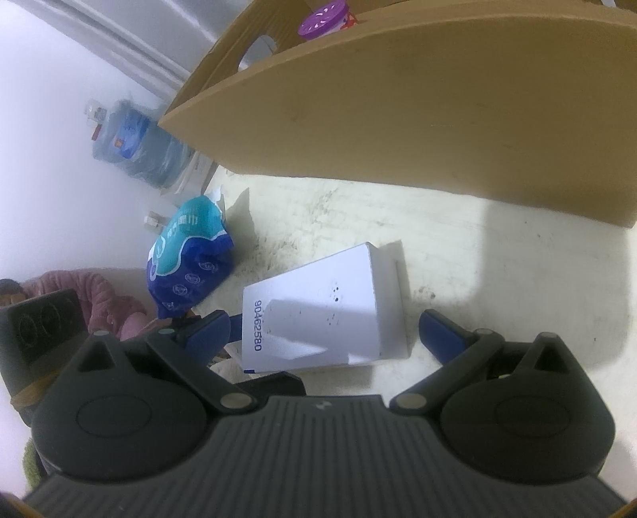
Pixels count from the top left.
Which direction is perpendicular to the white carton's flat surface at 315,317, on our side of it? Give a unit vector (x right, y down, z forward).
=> [-0.57, -0.31, -0.76]
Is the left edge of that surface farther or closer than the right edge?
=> farther
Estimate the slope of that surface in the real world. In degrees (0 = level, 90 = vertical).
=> 3 degrees
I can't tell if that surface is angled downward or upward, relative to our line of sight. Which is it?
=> up
